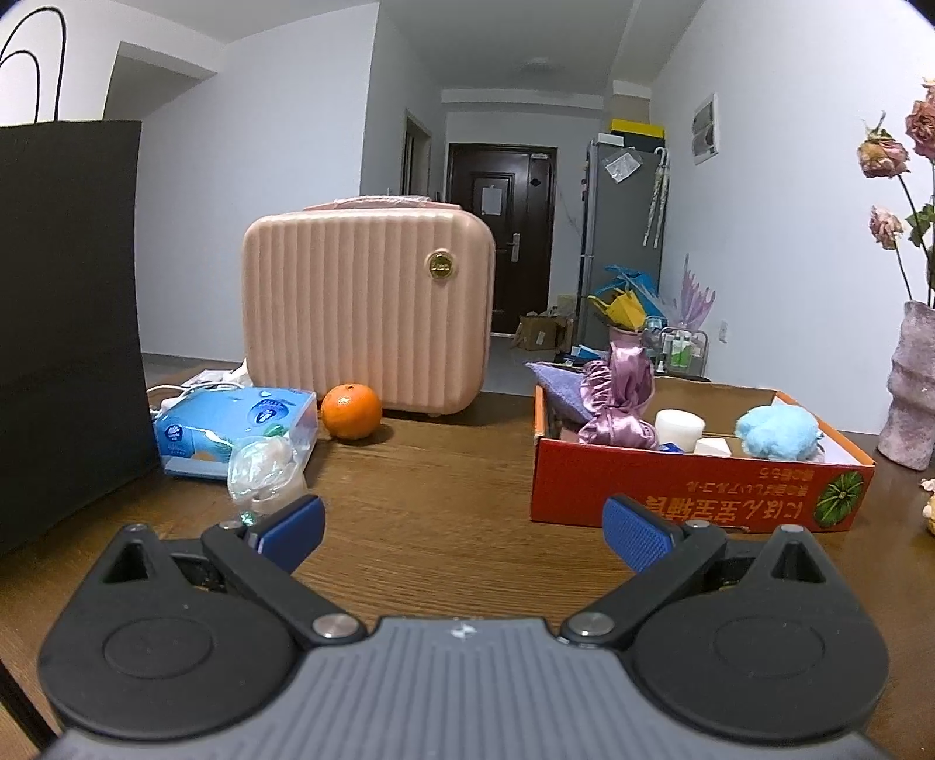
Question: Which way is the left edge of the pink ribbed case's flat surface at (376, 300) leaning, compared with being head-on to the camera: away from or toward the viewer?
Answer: away

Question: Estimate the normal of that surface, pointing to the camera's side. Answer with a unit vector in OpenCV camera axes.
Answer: (-0.12, 0.28, -0.95)

